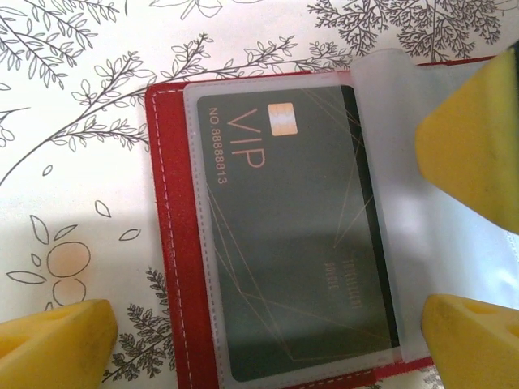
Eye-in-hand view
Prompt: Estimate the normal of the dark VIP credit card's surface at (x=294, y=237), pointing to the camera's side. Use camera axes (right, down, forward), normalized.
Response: (0.10, -0.20, -0.97)

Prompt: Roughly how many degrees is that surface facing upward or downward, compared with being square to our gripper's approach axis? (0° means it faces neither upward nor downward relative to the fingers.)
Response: 37° up.

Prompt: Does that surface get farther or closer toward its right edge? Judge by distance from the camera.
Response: Farther.

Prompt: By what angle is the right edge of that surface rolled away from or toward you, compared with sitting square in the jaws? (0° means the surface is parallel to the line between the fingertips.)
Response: 7° away.

